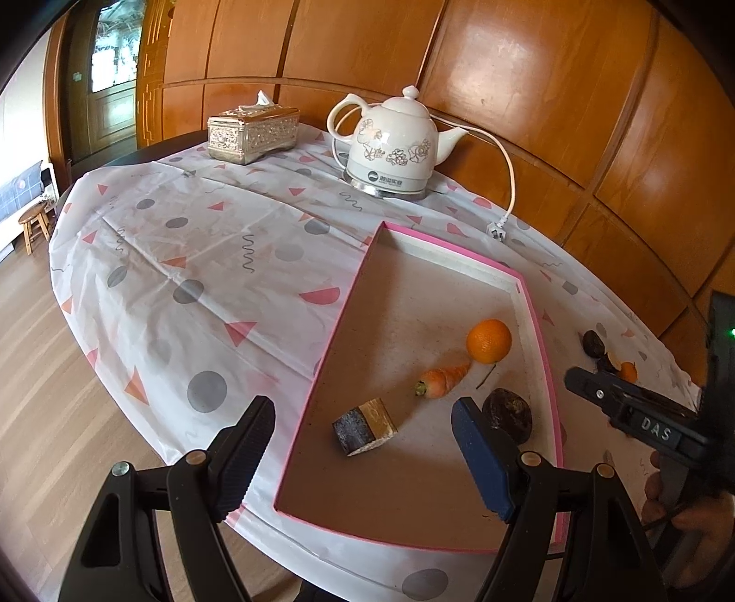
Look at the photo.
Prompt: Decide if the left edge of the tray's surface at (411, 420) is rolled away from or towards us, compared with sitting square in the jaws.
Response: Towards.

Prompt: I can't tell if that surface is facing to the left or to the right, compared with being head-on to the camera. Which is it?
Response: Right.

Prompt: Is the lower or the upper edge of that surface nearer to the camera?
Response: Lower.

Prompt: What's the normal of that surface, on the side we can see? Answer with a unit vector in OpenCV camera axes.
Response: [0.23, -0.69, -0.68]

